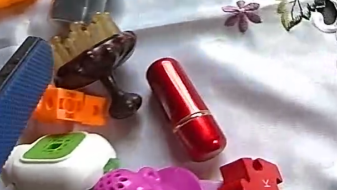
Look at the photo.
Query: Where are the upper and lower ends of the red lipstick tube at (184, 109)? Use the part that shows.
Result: (157, 59) and (213, 158)
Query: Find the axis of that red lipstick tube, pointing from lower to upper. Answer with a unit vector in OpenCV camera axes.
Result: [-0.41, -0.81, 0.43]
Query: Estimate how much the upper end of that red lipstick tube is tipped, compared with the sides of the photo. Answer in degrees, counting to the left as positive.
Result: 30
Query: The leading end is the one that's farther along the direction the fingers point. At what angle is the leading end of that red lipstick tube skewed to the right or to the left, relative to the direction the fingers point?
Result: To the left by 29°.
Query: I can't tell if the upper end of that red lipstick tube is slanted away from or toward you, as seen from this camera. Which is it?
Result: Away from me.
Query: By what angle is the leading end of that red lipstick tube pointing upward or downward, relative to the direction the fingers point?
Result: Upward by 23°.
